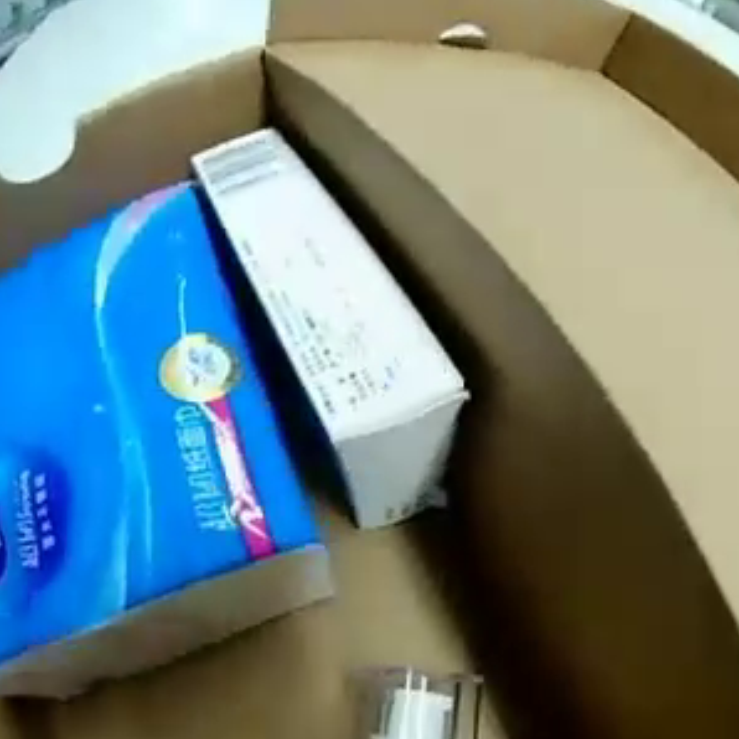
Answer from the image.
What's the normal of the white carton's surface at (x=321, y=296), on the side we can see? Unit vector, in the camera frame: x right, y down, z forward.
[-0.08, -0.55, -0.83]
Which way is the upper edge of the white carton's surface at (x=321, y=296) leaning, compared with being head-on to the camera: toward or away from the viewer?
Away
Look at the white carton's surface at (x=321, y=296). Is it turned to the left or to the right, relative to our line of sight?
Left
